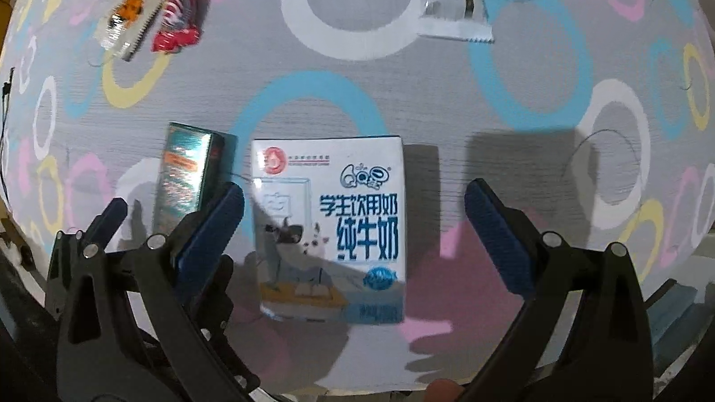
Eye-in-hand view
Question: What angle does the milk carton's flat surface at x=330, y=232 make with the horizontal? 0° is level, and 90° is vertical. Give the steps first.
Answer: Normal (right, down, forward): [-0.04, 0.12, -0.99]
Up: [-0.07, 0.16, -0.99]
Result: 3 deg

